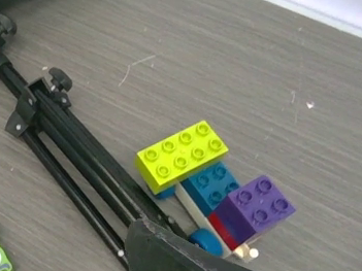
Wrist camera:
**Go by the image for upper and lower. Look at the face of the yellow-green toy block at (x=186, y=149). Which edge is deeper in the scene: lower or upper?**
Upper

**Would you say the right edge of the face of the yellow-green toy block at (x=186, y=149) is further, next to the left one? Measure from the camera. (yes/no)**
Yes

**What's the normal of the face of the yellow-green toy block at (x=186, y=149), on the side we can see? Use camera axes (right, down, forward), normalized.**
x=0.19, y=-0.51, z=-0.84

